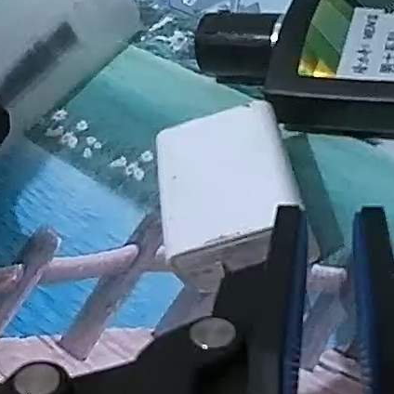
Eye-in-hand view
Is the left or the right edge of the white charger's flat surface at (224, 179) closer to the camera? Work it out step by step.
Normal (right, down, forward): (-0.34, -0.54, -0.77)
Result: right
